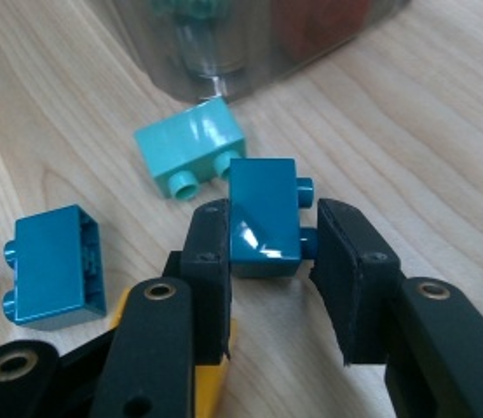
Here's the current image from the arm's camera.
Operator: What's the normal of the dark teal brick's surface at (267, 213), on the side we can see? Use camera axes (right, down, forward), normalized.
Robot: (-0.05, -0.41, -0.91)
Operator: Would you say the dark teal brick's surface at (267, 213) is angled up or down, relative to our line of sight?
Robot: up
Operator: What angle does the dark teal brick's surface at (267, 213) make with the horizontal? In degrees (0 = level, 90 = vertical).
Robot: 2°
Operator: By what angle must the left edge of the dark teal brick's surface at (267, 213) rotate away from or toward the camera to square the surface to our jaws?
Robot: turn it toward the camera by 3°
